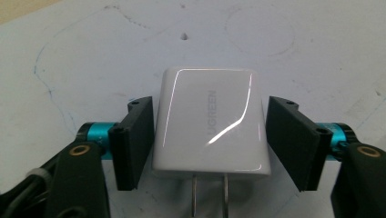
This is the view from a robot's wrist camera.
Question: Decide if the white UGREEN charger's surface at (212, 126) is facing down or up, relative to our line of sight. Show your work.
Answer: Normal (right, down, forward): [0.00, -0.42, -0.91]
Result: up

